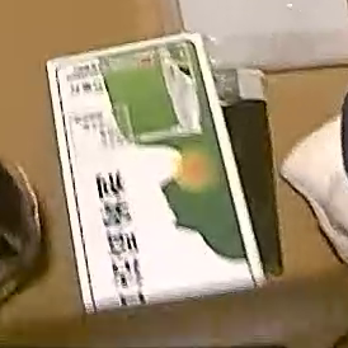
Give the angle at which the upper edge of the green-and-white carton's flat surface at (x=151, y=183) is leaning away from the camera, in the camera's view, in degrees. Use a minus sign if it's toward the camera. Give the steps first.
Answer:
Normal (right, down, forward): (-0.01, -0.38, -0.93)
Result: 22
